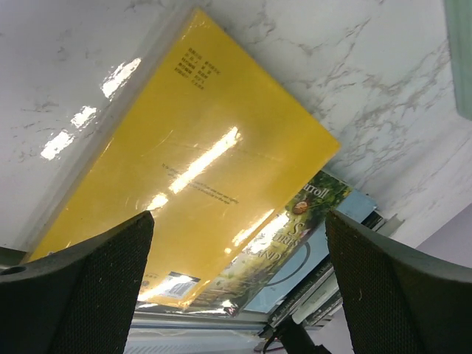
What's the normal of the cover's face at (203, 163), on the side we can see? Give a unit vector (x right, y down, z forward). x=0.33, y=0.54, z=-0.77
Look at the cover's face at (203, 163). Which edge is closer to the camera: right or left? The left edge.
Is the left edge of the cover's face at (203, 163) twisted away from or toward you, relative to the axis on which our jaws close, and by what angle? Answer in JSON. {"direction": "toward", "degrees": 20}
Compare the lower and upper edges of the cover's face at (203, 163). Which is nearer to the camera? The upper edge.
